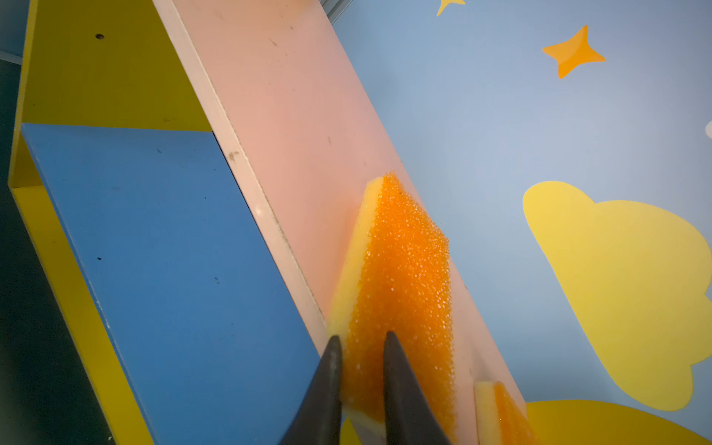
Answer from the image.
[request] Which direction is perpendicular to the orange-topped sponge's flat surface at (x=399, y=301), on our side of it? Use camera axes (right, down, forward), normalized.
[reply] x=0.69, y=-0.41, z=-0.60
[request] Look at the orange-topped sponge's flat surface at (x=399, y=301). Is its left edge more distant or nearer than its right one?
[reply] Nearer
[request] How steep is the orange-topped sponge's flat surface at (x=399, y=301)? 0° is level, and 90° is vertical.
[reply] 4 degrees
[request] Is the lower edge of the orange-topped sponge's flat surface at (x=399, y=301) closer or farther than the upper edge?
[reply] Closer
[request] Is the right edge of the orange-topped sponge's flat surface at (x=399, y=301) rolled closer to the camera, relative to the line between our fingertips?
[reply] No
